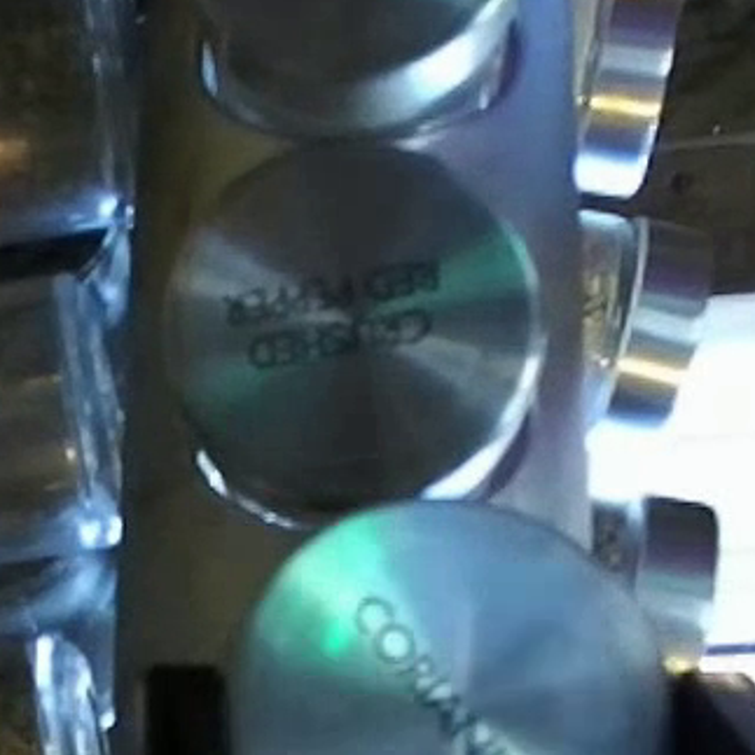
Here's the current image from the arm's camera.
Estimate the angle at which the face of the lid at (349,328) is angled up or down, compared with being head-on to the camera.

Up by 18 degrees

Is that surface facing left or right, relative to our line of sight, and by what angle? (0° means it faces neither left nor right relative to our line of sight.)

0 degrees

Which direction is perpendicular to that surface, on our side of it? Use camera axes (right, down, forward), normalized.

[0.01, -0.29, -0.96]

